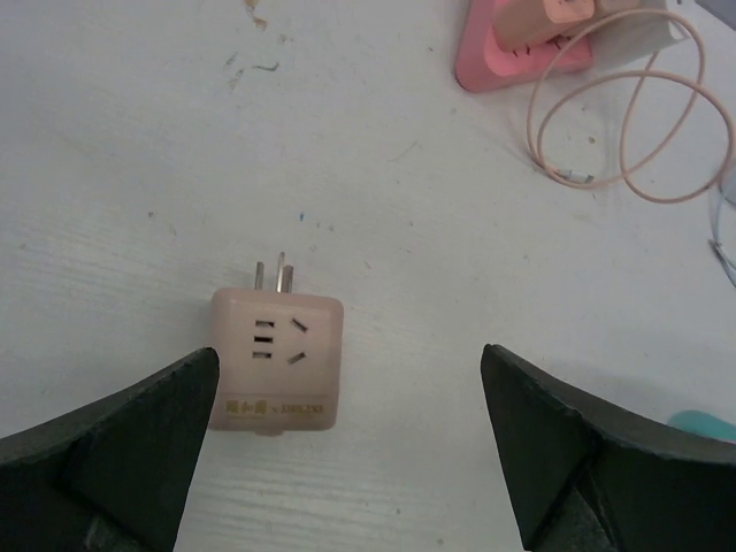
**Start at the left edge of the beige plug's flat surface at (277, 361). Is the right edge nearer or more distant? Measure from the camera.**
More distant

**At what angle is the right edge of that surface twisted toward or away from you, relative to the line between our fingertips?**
Away from me by 22 degrees

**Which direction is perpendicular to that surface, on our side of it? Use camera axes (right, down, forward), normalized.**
(0.37, -0.16, -0.91)

